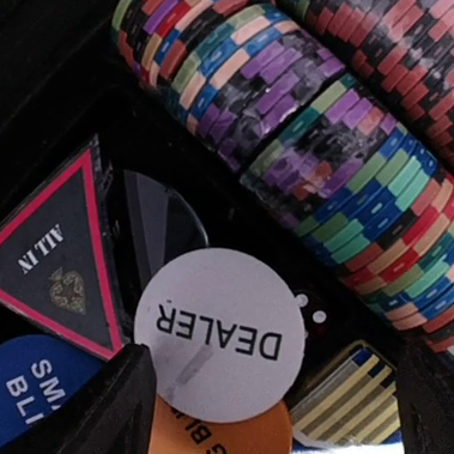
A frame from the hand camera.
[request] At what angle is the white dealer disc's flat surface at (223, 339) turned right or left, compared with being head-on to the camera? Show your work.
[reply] Normal (right, down, forward): (-0.23, -0.04, -0.97)
Result: 14 degrees left
